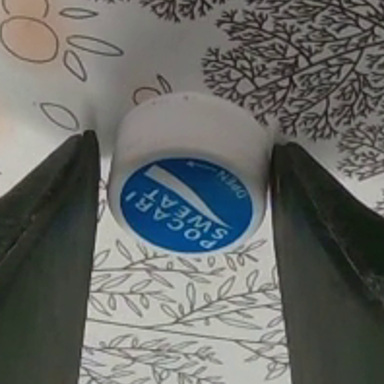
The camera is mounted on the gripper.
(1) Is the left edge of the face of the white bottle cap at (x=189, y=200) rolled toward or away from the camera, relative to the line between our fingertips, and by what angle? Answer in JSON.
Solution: {"direction": "away", "degrees": 1}
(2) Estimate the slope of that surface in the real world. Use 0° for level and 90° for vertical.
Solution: 5 degrees.
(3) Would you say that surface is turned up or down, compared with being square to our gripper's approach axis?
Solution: Up.
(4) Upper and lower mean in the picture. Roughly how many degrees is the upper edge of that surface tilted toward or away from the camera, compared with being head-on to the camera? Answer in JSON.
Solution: {"direction": "toward", "degrees": 41}
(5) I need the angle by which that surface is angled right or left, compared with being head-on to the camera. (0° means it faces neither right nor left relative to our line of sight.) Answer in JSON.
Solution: {"direction": "left", "degrees": 2}
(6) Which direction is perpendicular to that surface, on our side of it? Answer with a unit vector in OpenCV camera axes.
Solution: (-0.02, 0.65, -0.76)
